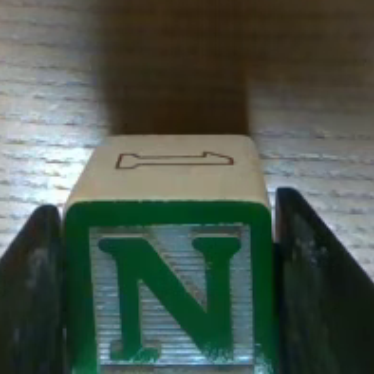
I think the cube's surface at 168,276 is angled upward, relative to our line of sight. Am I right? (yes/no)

No.

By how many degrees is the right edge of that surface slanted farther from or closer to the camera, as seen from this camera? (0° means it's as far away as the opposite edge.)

Closer by 2°.

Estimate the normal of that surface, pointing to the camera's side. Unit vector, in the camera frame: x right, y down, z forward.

(-0.01, 0.21, -0.98)

